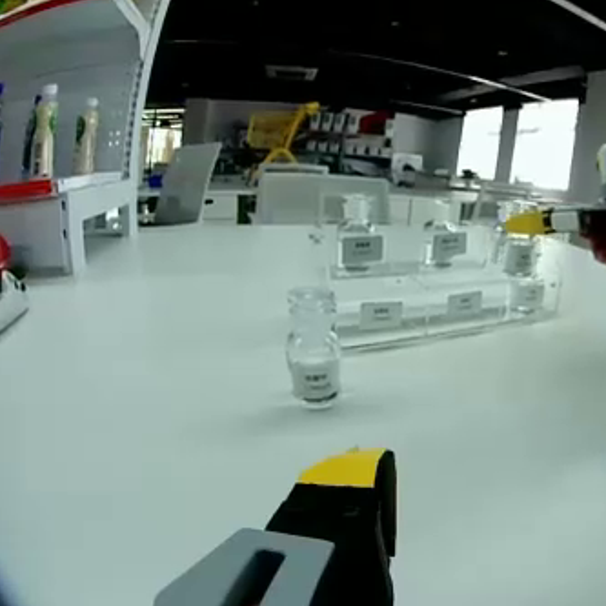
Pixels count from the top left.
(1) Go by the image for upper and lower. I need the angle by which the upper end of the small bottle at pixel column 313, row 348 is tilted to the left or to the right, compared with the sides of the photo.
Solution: 0 deg.
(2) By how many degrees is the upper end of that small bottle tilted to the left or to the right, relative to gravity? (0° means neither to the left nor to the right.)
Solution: Right by 4 deg.
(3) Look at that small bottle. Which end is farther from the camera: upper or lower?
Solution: Lower.
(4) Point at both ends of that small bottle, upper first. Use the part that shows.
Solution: column 315, row 287 and column 314, row 408
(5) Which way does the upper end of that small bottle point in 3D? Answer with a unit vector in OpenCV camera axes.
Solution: x=0.05, y=-0.99, z=-0.08
